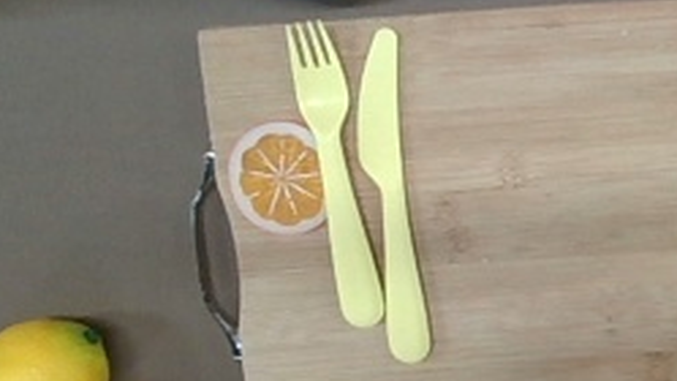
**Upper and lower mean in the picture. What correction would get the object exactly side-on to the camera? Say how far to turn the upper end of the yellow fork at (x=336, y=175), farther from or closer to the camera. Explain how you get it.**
Ends: upper (x=307, y=22); lower (x=364, y=327)
Axis, lower to upper (right, down, forward): (-0.18, -0.98, -0.12)
Result: Turn it 6 degrees farther from the camera

